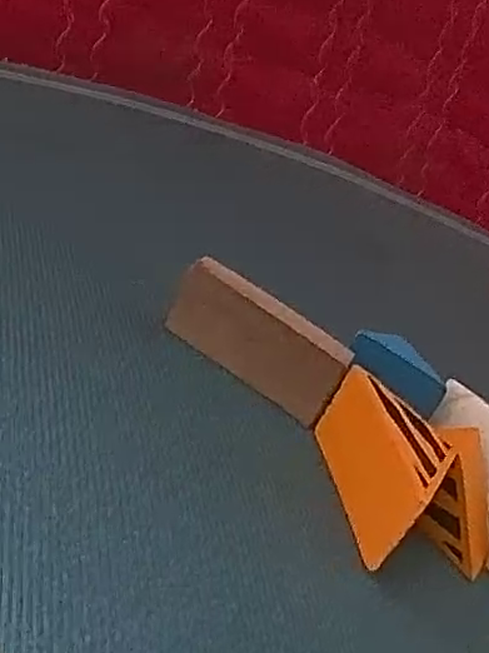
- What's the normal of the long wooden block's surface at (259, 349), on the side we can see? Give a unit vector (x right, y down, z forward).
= (-0.34, 0.28, -0.90)
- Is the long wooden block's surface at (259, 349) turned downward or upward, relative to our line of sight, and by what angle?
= 19° downward
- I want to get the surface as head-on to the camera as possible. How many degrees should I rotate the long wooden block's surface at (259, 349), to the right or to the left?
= turn it 20° to the right
